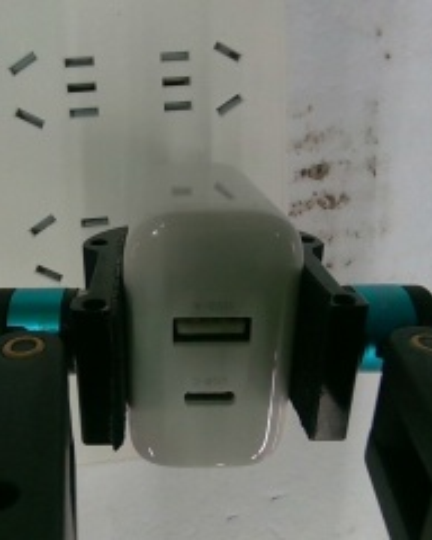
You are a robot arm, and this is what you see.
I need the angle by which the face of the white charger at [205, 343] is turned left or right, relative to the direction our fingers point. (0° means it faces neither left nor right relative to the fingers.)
right by 1°
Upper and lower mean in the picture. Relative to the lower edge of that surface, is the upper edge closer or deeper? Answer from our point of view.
closer
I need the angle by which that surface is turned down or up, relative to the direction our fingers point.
down by 1°
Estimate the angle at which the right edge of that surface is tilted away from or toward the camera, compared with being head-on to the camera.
away by 8°
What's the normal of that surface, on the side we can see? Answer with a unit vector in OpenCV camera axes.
x=0.14, y=0.31, z=-0.94
